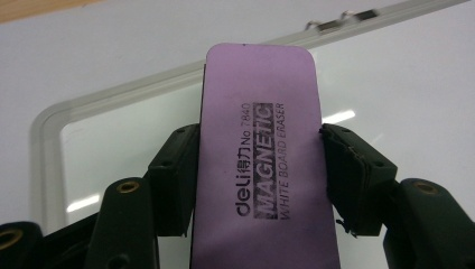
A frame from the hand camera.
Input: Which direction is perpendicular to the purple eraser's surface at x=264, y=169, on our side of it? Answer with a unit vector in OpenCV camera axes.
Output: [0.03, -0.38, -0.92]
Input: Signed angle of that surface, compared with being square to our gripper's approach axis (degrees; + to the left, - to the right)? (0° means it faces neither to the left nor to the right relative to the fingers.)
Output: -2
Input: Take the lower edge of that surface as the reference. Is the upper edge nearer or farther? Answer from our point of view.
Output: Farther.
